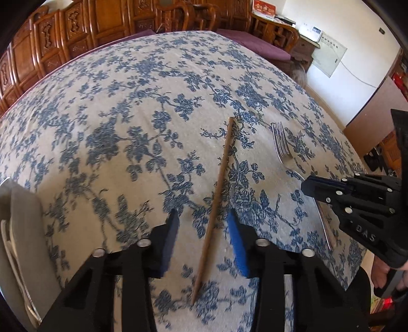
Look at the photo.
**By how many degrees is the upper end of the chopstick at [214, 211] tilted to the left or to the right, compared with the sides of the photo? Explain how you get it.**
Ends: upper [231, 117]; lower [191, 304]
Result: 12° right

